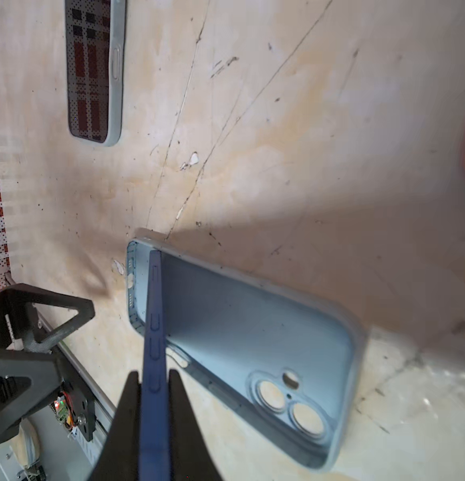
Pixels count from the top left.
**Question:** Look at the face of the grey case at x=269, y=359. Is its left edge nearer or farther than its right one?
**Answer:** farther

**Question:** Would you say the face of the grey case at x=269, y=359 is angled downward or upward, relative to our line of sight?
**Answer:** down

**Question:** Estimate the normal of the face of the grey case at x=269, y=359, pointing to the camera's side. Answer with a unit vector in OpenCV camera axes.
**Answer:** x=-0.52, y=0.22, z=-0.82

